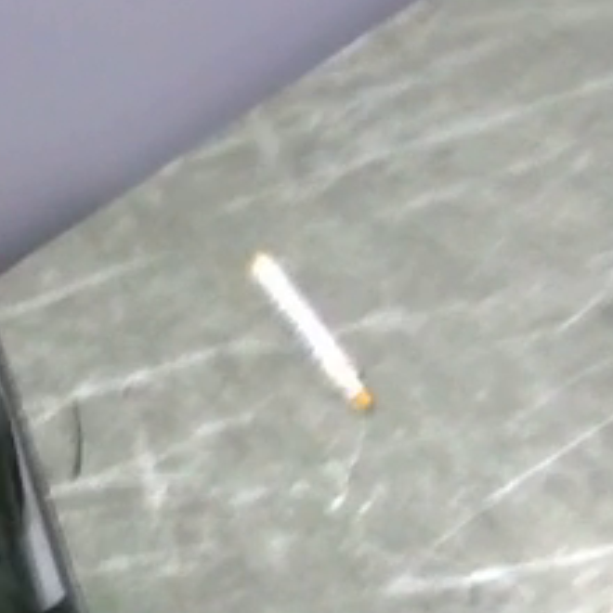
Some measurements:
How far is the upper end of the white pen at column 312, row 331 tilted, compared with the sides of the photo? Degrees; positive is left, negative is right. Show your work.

Ends: upper column 257, row 255; lower column 368, row 408
Result: 36

